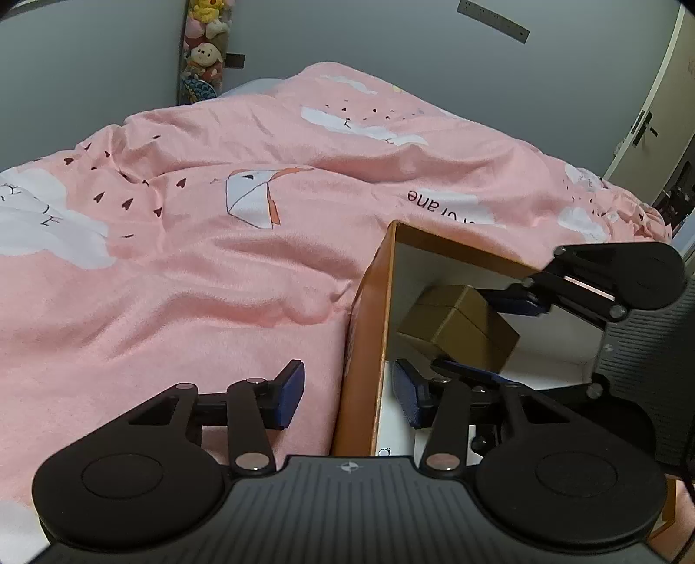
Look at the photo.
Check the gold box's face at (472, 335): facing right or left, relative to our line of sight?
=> Right
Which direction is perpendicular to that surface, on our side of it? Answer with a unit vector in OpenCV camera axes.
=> x=0.28, y=-0.07, z=-0.96
